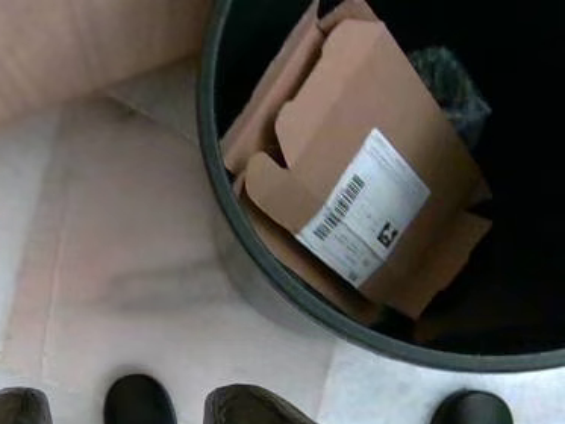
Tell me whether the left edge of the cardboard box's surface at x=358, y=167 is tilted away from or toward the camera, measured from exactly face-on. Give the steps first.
Normal (right, down, forward): x=0.65, y=0.30, z=-0.70
Result: toward the camera
